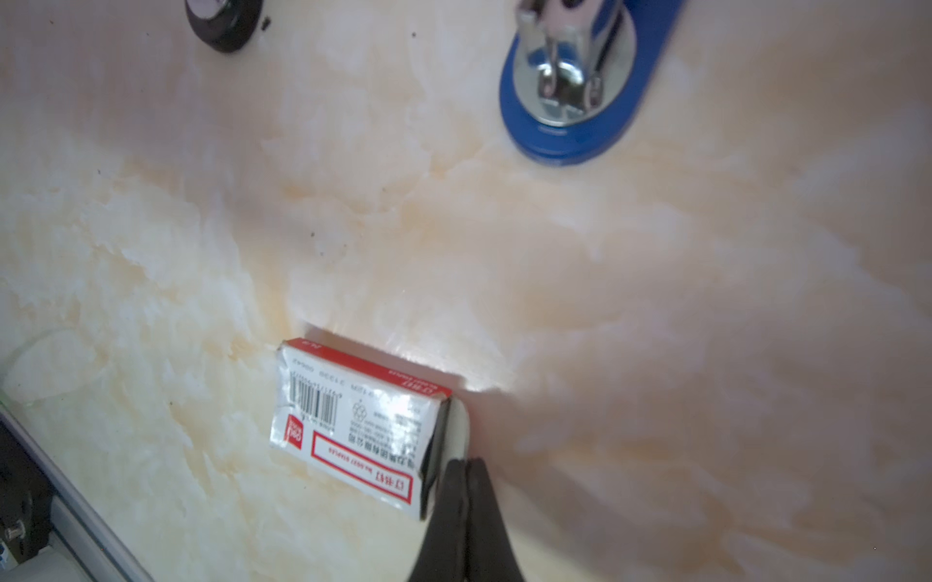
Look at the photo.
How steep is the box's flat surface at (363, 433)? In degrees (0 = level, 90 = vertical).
3 deg
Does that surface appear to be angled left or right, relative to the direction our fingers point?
left
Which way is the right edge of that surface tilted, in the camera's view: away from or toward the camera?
toward the camera
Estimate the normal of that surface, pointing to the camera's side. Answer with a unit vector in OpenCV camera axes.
x=-0.38, y=0.03, z=-0.92
